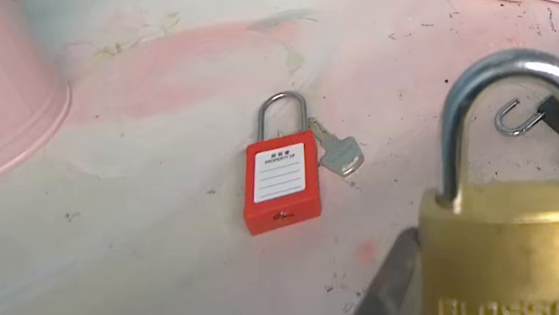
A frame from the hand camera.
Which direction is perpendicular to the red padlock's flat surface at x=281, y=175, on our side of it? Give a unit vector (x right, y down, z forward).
x=-0.21, y=-0.55, z=-0.80
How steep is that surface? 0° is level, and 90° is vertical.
1 degree.
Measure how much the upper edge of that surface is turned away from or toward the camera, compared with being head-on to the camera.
33 degrees away.
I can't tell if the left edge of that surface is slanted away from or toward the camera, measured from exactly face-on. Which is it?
Away.
